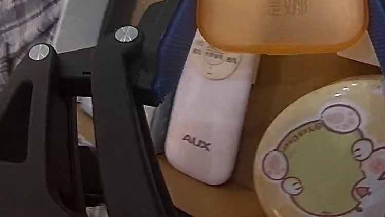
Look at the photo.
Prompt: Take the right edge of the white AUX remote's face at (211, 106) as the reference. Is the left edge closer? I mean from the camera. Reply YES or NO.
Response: NO

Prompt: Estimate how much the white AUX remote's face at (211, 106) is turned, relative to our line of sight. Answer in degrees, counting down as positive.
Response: 2

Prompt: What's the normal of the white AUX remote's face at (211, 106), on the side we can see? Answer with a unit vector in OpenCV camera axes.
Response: x=-0.58, y=0.03, z=-0.82

